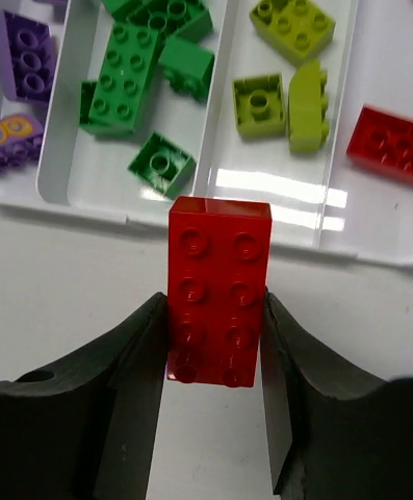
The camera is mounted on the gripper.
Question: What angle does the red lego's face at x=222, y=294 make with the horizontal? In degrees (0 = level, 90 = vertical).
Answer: 21 deg

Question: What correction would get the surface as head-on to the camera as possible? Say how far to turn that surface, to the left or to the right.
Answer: turn it right by 5 deg

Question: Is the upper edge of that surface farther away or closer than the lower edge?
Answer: closer

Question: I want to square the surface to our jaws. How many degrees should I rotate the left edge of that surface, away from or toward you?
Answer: turn it toward me by 3 deg

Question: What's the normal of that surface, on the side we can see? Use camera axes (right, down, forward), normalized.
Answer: x=-0.12, y=0.31, z=-0.94

